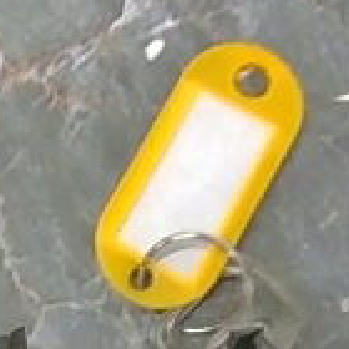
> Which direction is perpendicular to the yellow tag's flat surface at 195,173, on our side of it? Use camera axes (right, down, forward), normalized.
(0.13, -0.18, -0.98)
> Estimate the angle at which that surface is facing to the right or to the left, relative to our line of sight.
to the right by 9°
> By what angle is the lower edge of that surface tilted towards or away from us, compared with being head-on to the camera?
towards us by 11°
